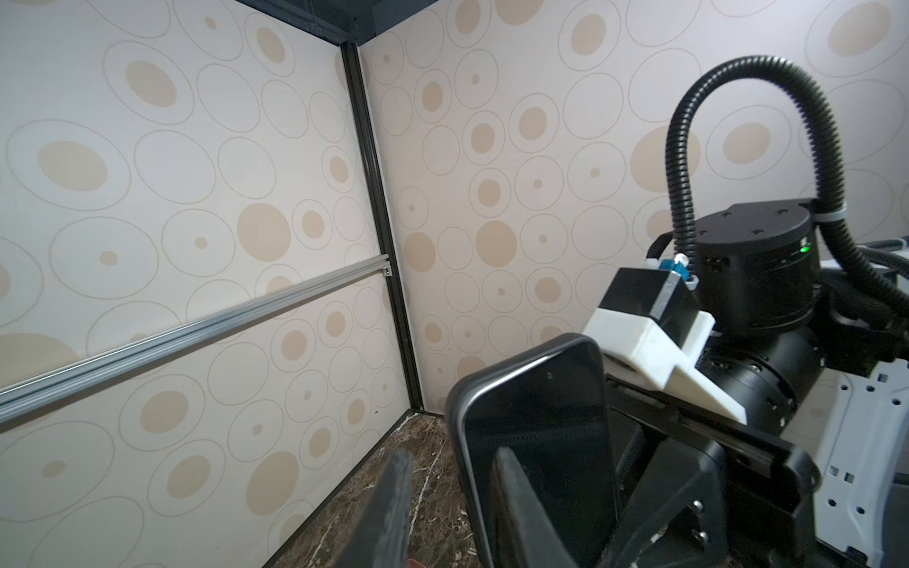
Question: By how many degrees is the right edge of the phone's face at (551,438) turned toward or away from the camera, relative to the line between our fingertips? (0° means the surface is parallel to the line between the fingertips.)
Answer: Away by 26°.

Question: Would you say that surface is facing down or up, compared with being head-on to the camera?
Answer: Down.

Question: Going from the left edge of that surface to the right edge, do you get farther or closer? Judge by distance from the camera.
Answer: Farther.

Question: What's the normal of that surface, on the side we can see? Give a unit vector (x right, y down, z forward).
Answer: (0.47, 0.08, -0.88)

